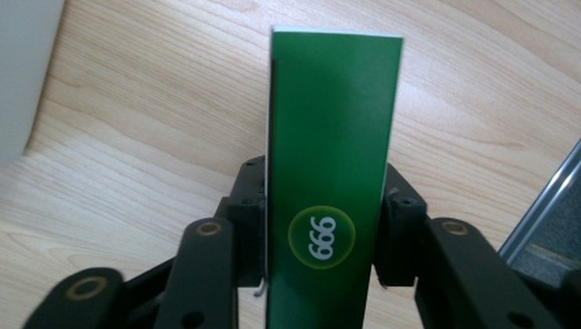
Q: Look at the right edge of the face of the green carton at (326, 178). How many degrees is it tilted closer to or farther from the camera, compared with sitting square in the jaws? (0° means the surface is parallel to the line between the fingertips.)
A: 0°
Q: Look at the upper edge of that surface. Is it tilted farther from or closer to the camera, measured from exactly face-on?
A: Closer
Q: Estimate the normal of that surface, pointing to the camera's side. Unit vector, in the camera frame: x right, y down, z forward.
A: x=0.00, y=0.28, z=-0.96
